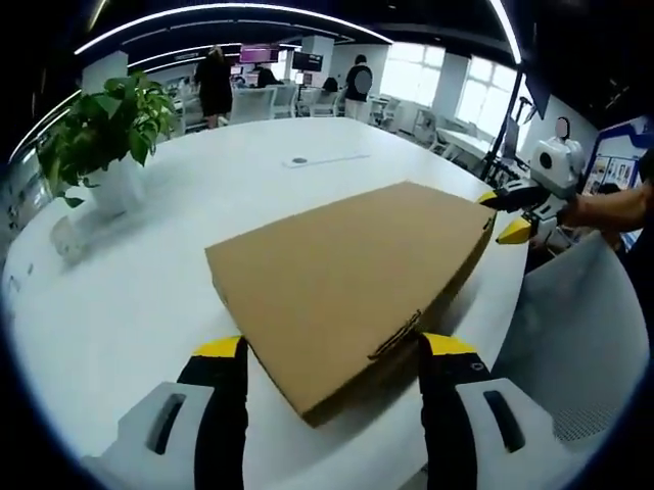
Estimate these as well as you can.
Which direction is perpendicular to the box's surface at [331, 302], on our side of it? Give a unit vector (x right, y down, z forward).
(-0.05, -0.80, -0.60)
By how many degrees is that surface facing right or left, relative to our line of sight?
3° left.
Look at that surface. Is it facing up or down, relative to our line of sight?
Up.
